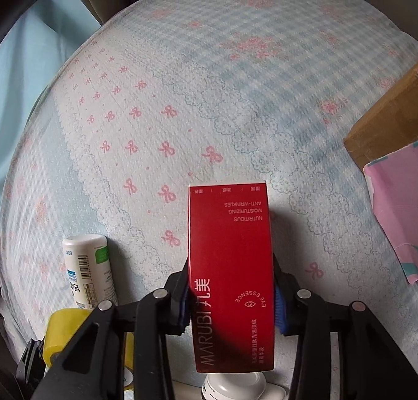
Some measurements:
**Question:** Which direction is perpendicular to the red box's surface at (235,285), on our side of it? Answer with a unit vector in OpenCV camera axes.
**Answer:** [-0.16, -0.28, -0.95]

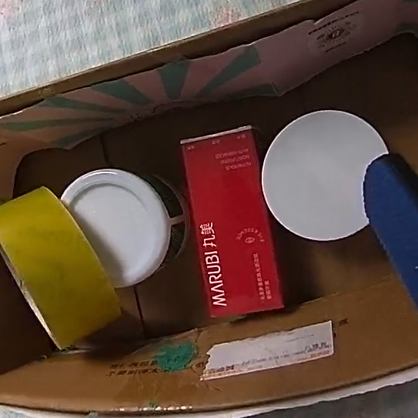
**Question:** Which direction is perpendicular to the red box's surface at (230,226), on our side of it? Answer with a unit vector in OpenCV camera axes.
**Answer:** [-0.25, 0.09, -0.96]

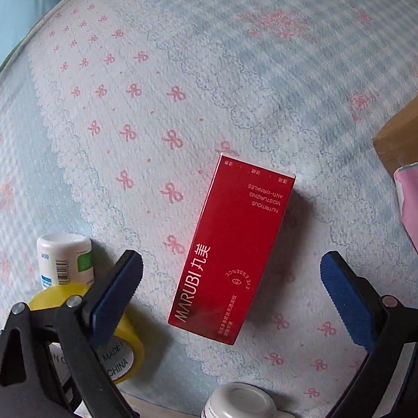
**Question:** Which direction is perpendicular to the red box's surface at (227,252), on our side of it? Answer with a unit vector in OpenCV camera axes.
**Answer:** [-0.17, 0.02, -0.98]

